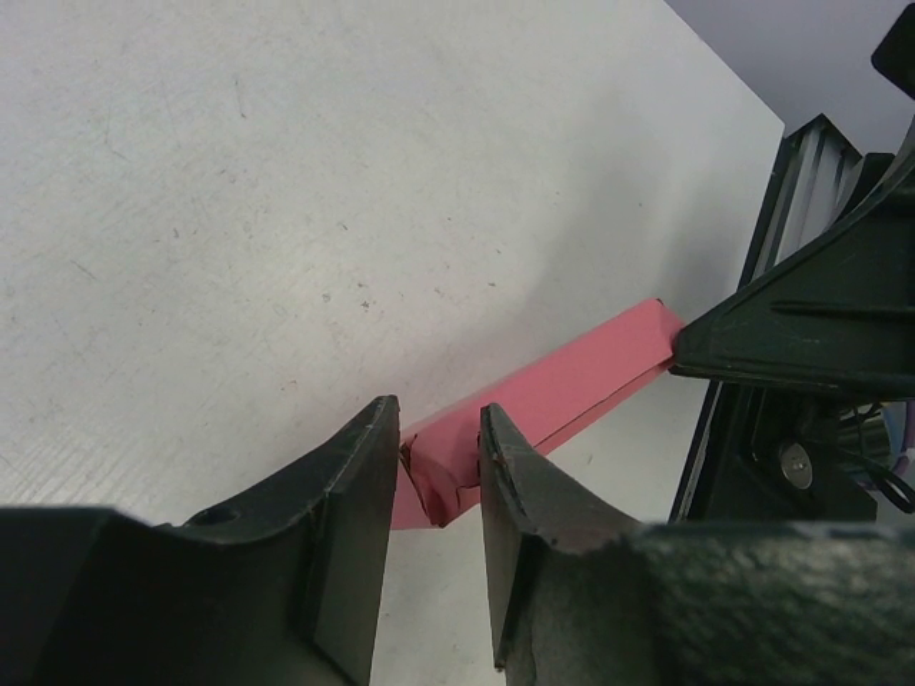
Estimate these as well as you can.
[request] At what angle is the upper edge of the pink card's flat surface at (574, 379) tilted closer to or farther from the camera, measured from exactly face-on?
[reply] 38° farther
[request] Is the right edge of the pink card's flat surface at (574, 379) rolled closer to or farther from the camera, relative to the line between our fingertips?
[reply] Farther
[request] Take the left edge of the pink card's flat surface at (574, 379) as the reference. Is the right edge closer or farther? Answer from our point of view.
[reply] Farther
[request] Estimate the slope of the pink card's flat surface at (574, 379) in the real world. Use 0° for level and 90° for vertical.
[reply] 20°
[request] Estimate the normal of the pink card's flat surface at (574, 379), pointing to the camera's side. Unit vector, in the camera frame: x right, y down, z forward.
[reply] [0.25, -0.61, -0.75]
